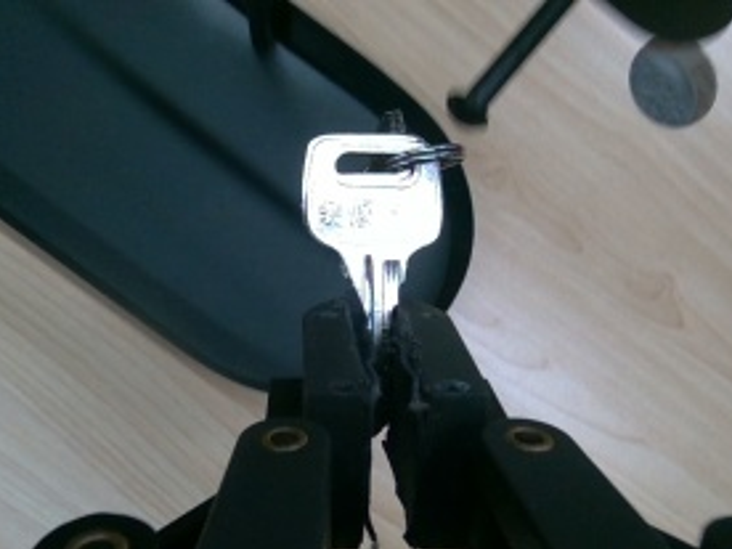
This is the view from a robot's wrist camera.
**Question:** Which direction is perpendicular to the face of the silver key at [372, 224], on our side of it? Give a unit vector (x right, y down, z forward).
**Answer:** [0.15, 0.02, -0.99]

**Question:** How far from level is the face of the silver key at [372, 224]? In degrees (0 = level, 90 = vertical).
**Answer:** 8 degrees.

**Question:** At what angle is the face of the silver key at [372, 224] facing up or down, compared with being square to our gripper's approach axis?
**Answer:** 12 degrees up.

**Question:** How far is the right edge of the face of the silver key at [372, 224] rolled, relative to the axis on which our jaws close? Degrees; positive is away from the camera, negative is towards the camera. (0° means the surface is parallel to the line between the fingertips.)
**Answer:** 4

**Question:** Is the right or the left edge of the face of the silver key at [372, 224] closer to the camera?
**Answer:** Left.

